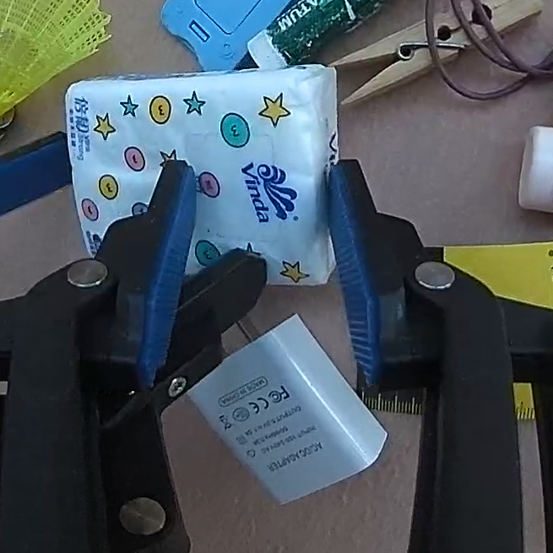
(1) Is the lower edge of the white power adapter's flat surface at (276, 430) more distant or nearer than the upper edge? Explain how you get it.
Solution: Normal (right, down, forward): [-0.34, 0.16, -0.93]
Result: More distant
